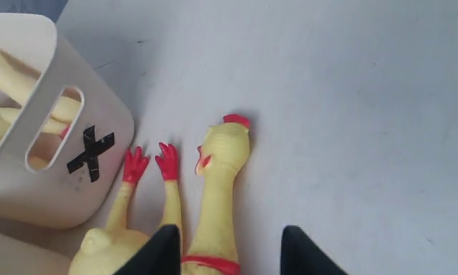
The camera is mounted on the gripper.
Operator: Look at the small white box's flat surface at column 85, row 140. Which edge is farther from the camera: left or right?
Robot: Right
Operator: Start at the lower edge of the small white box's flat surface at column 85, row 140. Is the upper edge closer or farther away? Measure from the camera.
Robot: Closer
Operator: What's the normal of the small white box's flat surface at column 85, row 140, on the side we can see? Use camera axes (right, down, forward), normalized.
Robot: [0.91, 0.19, -0.37]
